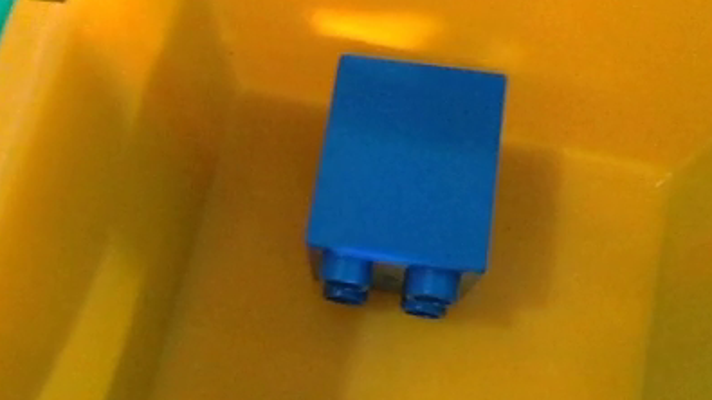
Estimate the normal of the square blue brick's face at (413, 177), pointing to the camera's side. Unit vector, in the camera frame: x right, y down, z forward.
(0.03, -0.32, -0.95)
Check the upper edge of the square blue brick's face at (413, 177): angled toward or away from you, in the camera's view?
Away.
